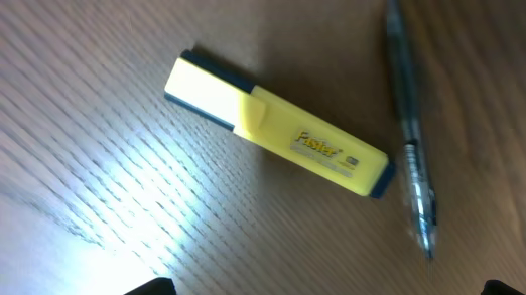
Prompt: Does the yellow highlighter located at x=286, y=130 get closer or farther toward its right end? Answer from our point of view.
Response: farther

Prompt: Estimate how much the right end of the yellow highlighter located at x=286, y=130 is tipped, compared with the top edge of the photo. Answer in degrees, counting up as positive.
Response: -27

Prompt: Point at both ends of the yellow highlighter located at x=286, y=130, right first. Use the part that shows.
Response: x=389, y=182 and x=171, y=71

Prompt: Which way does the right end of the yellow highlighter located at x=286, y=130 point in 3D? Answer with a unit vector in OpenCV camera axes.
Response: [0.90, 0.43, 0.09]

